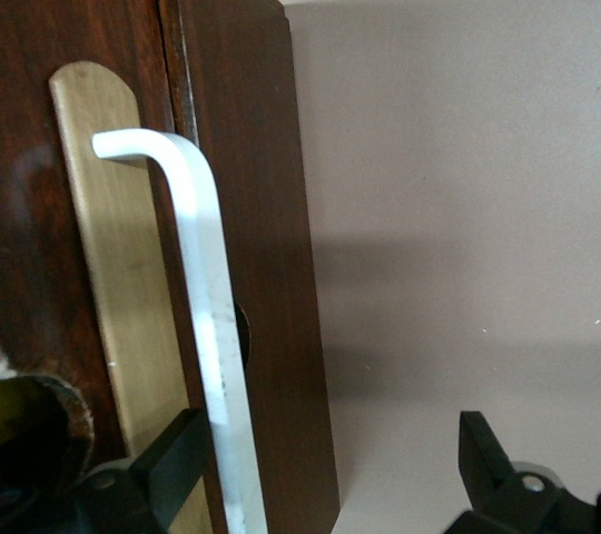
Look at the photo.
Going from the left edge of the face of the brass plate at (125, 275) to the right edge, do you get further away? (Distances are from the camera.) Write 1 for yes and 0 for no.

1

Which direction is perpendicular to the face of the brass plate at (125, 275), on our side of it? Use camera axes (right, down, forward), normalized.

(0.90, -0.06, -0.43)

